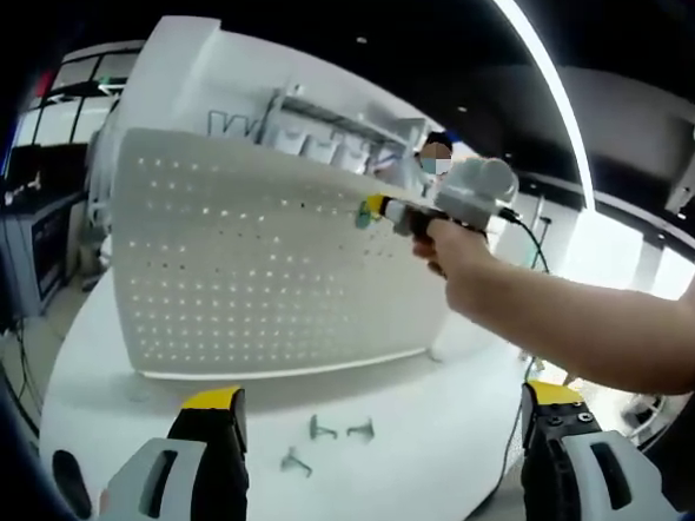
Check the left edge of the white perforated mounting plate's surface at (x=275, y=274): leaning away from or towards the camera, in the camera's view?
Towards
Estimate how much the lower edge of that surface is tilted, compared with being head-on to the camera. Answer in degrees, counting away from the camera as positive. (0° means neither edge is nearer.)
25
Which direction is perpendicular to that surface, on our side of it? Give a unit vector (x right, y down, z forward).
[0.46, 0.37, -0.81]
